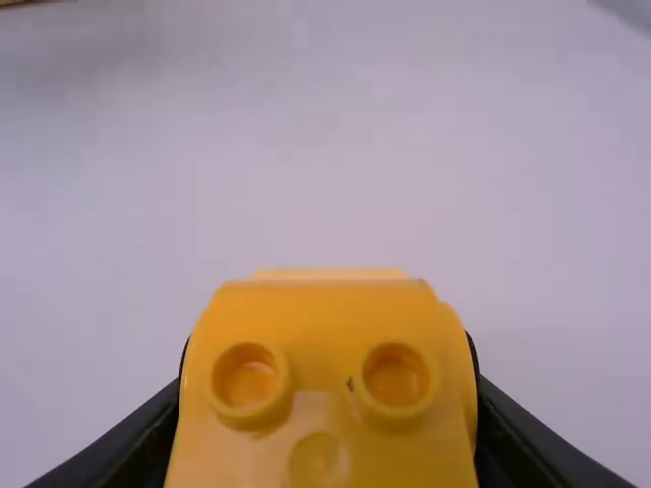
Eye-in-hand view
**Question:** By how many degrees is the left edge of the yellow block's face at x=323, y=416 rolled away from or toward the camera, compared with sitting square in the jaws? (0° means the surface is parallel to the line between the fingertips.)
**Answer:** Toward by 1 degree.

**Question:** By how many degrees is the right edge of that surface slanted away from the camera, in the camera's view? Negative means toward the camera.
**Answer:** 0

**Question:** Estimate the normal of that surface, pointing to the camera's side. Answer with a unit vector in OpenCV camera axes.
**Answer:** [0.01, -0.51, -0.86]

